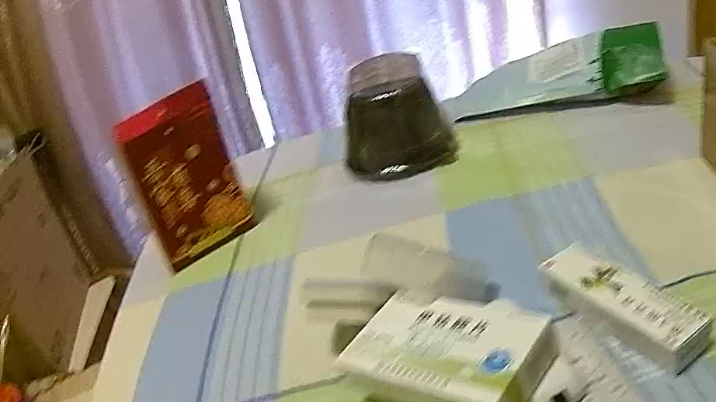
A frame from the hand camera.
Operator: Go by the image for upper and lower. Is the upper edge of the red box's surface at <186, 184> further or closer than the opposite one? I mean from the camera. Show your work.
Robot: Normal (right, down, forward): (0.43, 0.32, -0.85)
Result: closer
